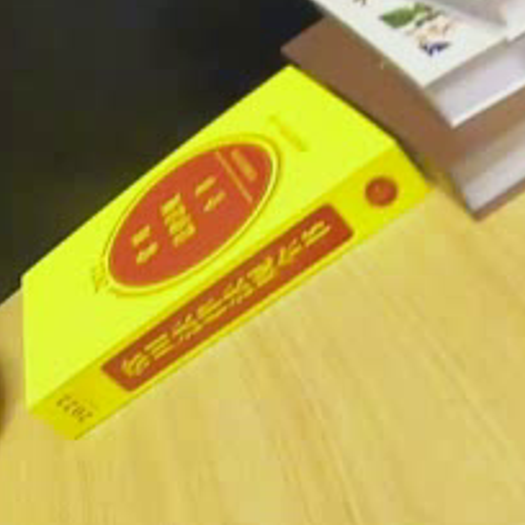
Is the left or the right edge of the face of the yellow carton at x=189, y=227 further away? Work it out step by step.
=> Normal (right, down, forward): [-0.57, -0.64, -0.52]
Result: Left.
